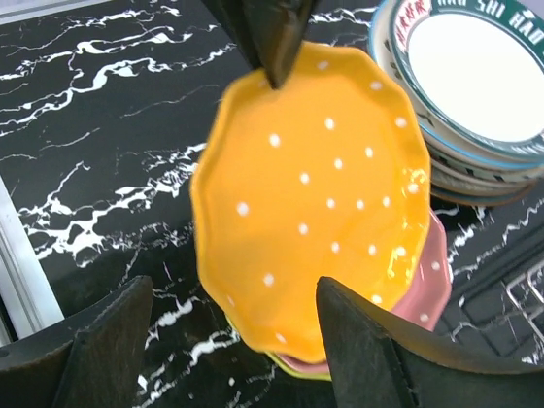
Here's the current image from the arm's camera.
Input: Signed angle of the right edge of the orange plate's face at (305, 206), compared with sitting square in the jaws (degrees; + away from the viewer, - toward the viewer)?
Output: 29
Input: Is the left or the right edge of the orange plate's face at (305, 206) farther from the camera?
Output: right
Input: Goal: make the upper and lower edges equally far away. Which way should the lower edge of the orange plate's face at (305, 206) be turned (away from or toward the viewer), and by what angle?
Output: turn it 4 deg toward the viewer
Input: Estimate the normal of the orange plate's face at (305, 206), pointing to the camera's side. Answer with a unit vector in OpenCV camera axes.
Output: [0.56, 0.04, -0.82]
